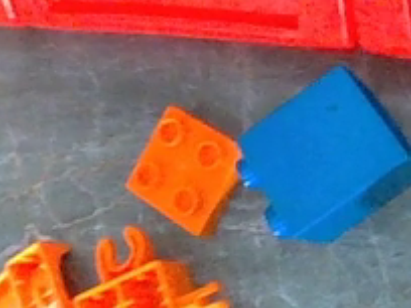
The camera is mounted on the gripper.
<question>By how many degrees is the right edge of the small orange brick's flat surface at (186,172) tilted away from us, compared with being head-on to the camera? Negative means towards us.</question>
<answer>-23</answer>
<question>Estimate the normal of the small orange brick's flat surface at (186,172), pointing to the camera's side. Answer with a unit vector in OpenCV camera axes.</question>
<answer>x=-0.37, y=-0.14, z=-0.92</answer>
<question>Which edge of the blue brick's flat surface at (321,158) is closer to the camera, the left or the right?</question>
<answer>the right edge</answer>
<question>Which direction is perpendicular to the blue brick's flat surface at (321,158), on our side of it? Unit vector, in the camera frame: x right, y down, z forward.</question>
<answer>x=-0.42, y=-0.13, z=-0.90</answer>
